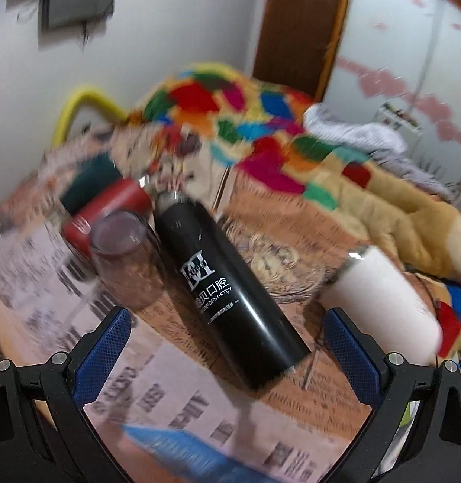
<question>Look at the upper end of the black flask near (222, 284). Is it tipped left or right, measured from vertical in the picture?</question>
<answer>left</answer>
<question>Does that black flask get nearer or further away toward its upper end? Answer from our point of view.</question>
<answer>further away</answer>
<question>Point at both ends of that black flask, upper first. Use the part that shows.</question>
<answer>(165, 190) and (282, 375)</answer>
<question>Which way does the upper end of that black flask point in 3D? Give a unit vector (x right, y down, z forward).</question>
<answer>x=-0.52, y=-0.73, z=0.44</answer>
